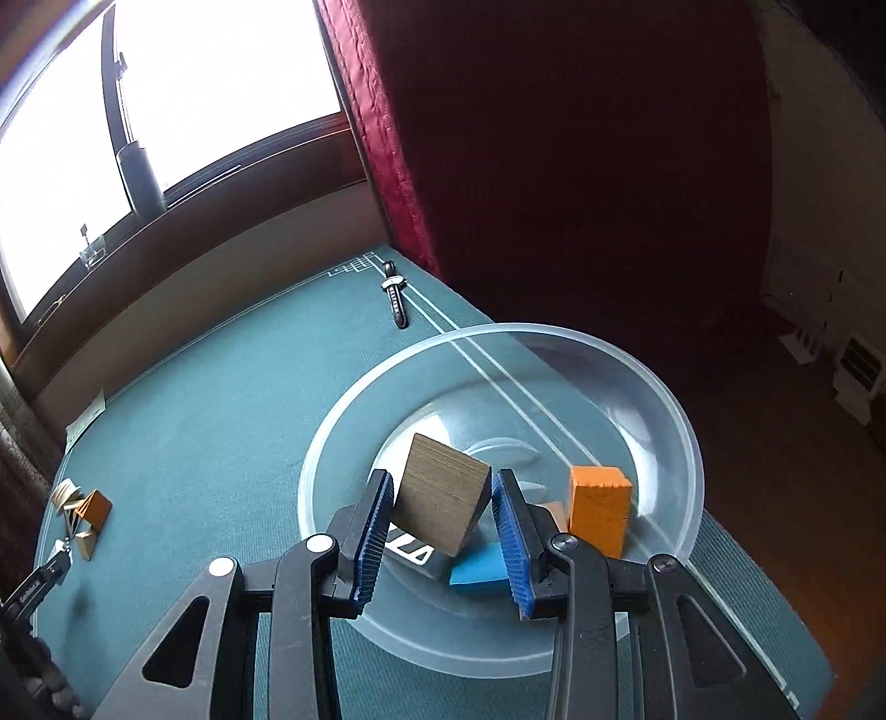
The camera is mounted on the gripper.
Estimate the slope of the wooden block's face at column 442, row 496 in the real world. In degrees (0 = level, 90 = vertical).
46°

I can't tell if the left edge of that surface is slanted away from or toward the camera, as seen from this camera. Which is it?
away

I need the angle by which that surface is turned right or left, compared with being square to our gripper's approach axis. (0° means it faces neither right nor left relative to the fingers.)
left by 19°

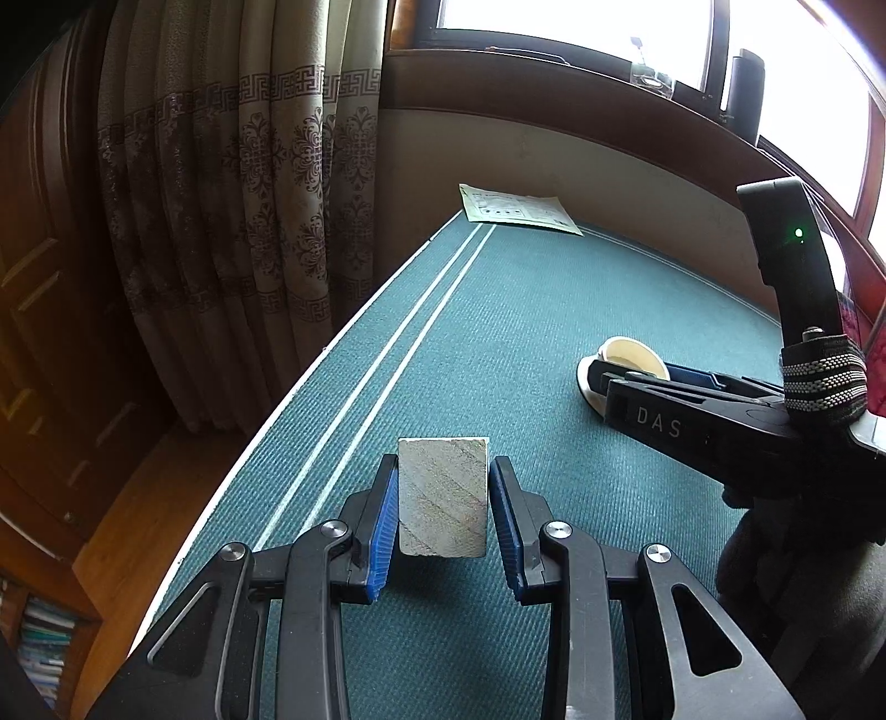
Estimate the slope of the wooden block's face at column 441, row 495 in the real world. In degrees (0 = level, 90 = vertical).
30°

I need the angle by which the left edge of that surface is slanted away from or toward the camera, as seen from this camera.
away by 8°

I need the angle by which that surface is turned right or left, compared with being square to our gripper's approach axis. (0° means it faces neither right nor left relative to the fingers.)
left by 10°

